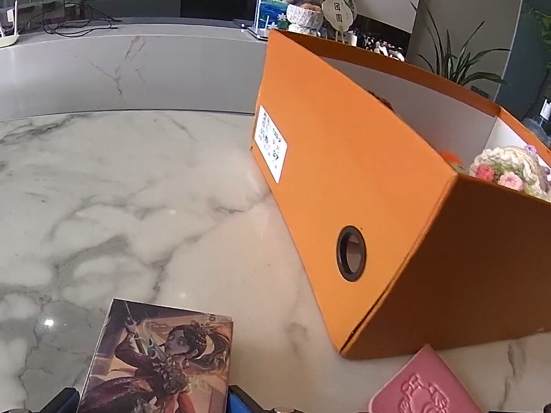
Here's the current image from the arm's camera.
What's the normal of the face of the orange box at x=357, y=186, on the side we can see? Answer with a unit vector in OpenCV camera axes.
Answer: (-0.93, -0.02, -0.36)
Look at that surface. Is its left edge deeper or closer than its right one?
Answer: Deeper.
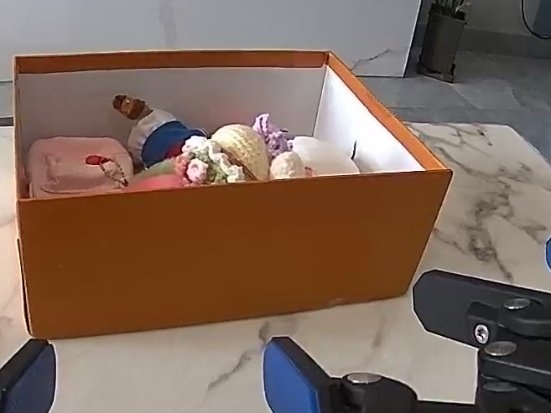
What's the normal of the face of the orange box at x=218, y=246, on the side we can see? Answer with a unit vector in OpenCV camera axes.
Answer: (0.34, 0.58, -0.74)
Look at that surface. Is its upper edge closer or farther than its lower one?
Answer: Closer.
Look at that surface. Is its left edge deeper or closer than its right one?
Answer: Closer.
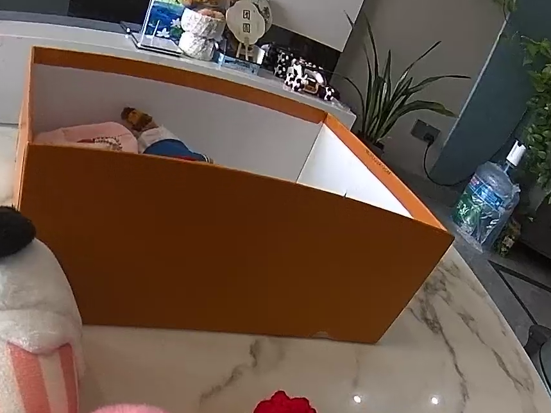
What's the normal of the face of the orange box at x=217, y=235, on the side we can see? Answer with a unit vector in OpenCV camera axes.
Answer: (0.37, 0.54, -0.76)
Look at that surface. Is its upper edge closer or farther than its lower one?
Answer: Closer.
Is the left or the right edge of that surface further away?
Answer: Right.
